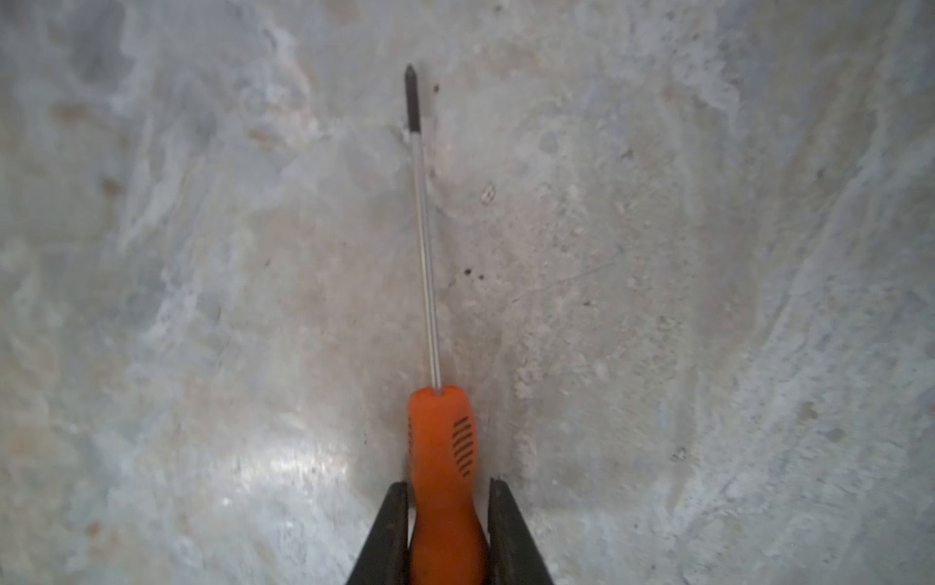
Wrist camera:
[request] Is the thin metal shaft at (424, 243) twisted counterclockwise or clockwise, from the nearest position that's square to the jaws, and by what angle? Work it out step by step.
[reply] Ends: upper (409, 65); lower (437, 395)
Axis, lower to upper (right, down, forward): (-0.07, -0.99, -0.10)
Fingers: (-0.05, -0.41, 0.91)
Result: 5 deg counterclockwise
